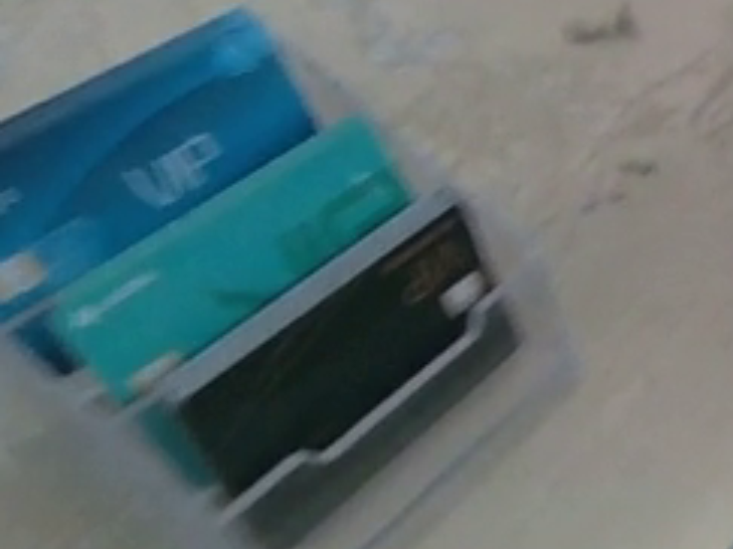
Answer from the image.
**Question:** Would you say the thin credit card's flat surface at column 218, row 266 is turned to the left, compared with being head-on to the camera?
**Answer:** no

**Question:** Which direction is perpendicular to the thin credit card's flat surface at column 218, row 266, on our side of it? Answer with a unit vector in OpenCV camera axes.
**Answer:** x=0.40, y=-0.12, z=-0.91

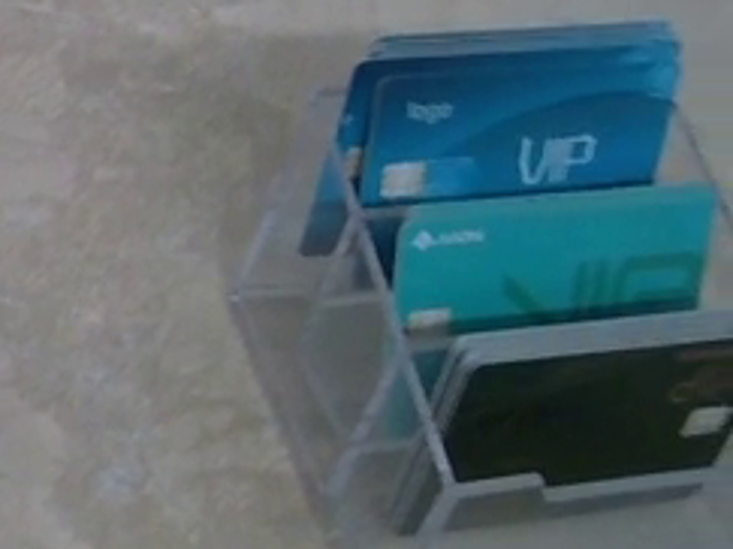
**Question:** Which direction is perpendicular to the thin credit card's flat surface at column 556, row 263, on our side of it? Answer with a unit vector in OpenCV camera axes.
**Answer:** x=0.60, y=0.18, z=-0.78

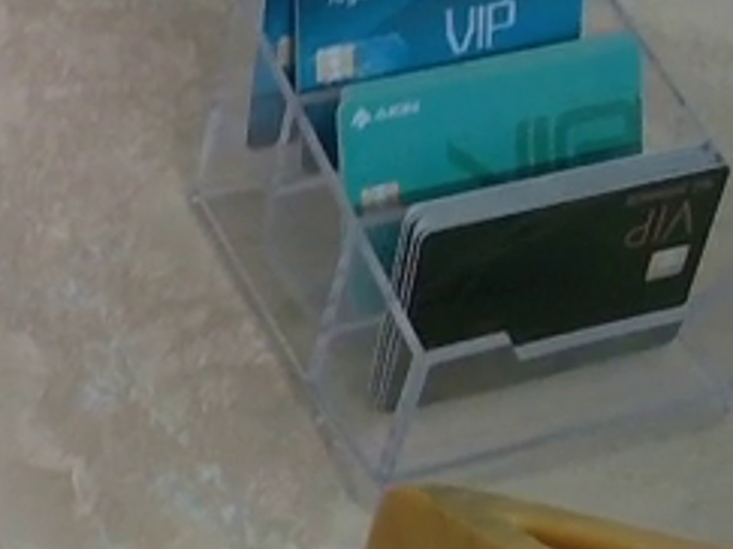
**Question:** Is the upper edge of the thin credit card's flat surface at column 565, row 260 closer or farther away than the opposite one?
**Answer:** closer

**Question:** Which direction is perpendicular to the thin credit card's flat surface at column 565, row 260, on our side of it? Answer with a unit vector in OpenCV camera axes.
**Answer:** x=0.60, y=0.49, z=-0.63

